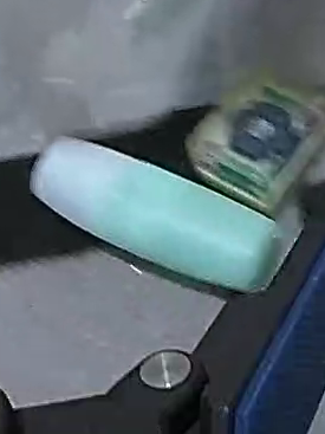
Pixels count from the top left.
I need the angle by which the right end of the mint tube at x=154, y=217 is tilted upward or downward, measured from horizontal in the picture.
26 degrees downward
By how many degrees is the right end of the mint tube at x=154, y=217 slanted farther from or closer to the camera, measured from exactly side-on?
25 degrees closer to the camera
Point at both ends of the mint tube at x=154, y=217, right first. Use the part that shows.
x=275, y=272 and x=38, y=154
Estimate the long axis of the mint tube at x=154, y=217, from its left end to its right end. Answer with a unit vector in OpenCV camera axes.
[0.84, 0.37, -0.40]
